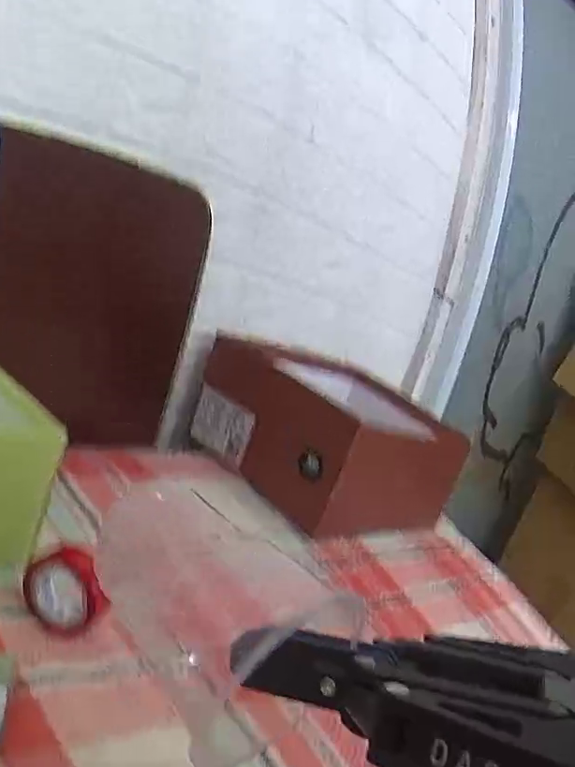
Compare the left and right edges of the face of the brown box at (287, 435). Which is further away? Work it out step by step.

Normal (right, down, forward): x=-0.57, y=-0.06, z=-0.82
Result: Left

